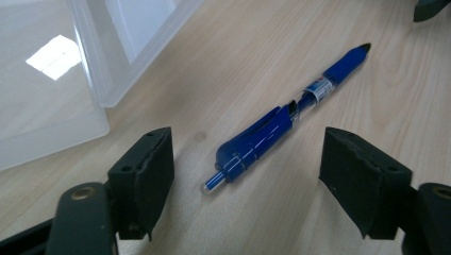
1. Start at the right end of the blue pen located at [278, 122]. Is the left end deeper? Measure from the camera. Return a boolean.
false
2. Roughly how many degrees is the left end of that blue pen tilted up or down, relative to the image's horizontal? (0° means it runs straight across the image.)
39 degrees down
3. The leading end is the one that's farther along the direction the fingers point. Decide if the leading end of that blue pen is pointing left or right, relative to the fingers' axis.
right
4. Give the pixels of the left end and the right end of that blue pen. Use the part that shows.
[198, 187] and [371, 46]
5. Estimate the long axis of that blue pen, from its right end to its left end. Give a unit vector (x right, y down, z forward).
(-0.74, 0.54, -0.39)
